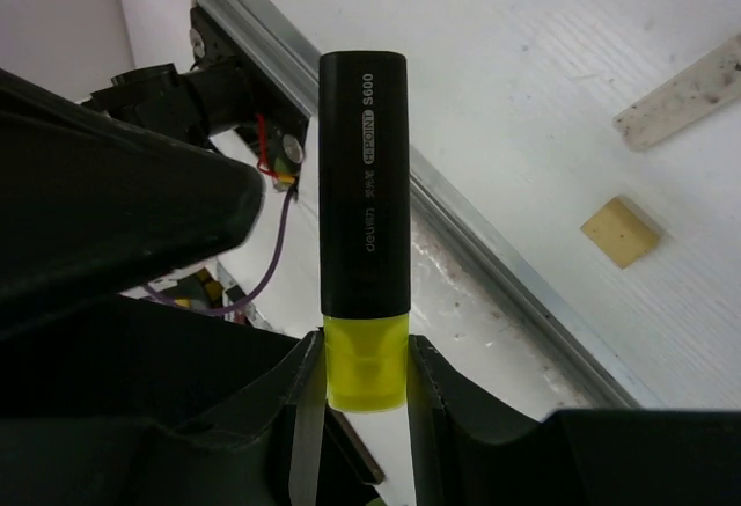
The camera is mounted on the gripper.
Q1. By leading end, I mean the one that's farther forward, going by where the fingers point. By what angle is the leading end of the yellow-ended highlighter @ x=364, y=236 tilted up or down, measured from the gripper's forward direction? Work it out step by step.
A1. Ends: upper x=361, y=52; lower x=366, y=410
Axis, lower to upper (right, down, forward): x=-0.01, y=-0.99, z=-0.16
Fingers: x=0.00, y=-0.72, z=0.69
Result: 53° up.

